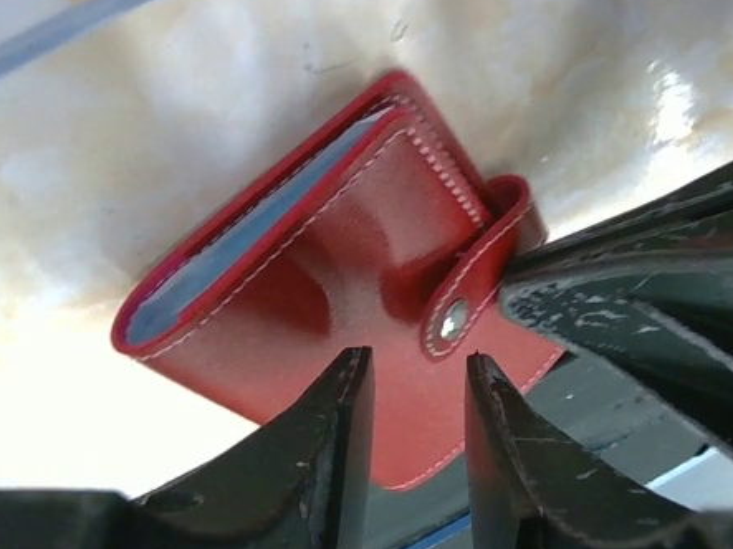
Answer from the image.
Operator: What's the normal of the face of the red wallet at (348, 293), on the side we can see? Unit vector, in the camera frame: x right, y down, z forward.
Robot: x=0.39, y=0.55, z=-0.73
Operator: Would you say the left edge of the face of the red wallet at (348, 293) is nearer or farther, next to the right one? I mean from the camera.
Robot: Nearer.
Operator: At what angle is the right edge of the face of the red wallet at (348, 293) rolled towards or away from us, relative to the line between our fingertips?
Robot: Away from us by 26 degrees.
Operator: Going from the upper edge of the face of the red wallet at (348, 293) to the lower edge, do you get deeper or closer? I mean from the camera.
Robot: Deeper.
